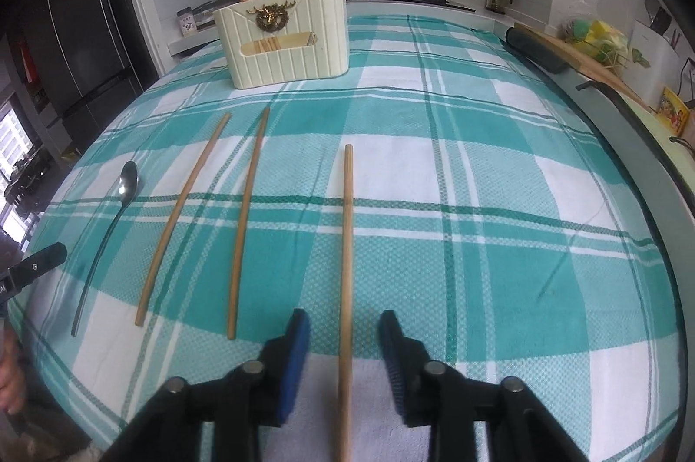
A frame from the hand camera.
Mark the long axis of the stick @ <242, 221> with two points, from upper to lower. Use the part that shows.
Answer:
<267, 106> and <231, 339>
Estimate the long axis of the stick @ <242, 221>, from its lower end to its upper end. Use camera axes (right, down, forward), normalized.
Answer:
[-0.11, -0.81, 0.58]
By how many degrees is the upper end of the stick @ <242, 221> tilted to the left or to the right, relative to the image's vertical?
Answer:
9° right.
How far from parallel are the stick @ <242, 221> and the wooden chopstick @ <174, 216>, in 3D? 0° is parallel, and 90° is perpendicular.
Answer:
7°.
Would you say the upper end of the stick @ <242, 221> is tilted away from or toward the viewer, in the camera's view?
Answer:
Away.
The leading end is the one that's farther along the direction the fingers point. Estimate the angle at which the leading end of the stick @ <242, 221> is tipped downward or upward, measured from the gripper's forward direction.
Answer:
42° up.
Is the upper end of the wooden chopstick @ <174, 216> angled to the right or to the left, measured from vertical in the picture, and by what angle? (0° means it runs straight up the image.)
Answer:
23° right.
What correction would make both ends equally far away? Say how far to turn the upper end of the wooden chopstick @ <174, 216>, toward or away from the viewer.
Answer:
Turn it 36° toward the viewer.
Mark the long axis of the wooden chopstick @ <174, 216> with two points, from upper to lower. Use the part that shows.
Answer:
<229, 113> and <138, 326>
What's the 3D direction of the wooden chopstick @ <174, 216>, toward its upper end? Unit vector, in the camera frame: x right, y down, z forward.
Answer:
[0.02, -0.82, 0.57]
